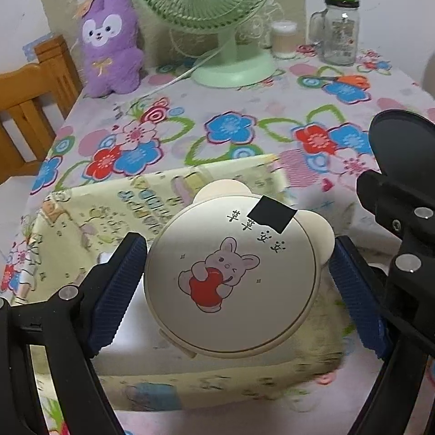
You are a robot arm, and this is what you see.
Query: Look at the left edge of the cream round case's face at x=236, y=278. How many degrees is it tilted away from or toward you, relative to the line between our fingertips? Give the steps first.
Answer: Normal (right, down, forward): [-0.19, -0.50, -0.85]
Line between the fingertips: [1.00, 0.01, -0.05]
Result: 9° away from me
